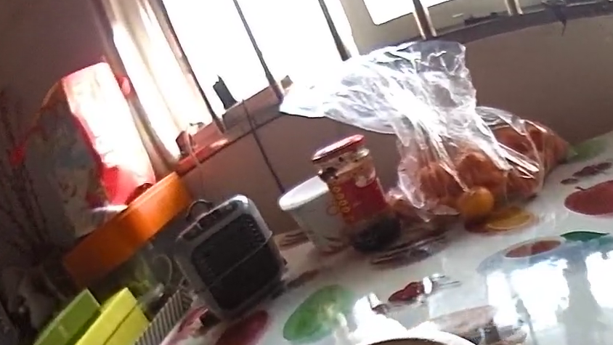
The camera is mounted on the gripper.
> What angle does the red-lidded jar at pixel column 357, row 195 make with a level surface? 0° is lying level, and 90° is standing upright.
90°
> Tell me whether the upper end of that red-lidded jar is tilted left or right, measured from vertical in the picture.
left
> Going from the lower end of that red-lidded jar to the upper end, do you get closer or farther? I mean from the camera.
closer
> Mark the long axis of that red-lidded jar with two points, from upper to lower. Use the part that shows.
column 333, row 142 and column 382, row 248
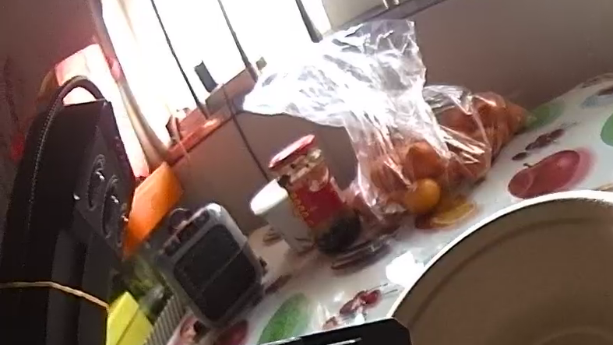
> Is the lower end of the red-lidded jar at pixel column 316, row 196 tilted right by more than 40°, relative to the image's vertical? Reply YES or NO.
NO
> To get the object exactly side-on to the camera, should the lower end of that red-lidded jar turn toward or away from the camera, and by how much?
turn it 15° toward the camera
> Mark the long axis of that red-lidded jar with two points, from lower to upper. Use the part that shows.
column 346, row 247 and column 289, row 144
